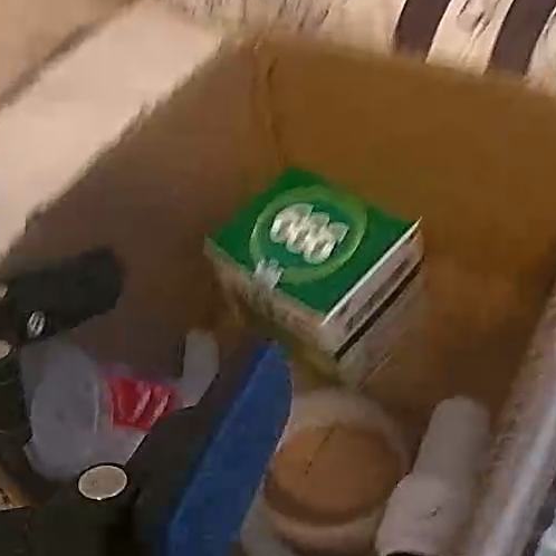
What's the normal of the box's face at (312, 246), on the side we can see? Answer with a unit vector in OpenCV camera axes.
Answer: [-0.25, -0.59, -0.76]
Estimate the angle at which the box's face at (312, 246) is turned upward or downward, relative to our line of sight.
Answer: 40 degrees up
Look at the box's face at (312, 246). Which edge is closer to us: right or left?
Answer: right
